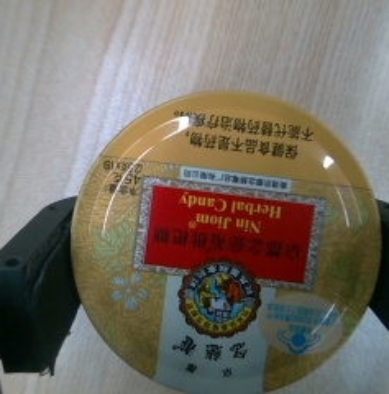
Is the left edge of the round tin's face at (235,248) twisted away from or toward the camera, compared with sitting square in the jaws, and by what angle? 0°.
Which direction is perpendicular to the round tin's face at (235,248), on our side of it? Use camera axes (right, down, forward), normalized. [0.03, 0.05, -1.00]
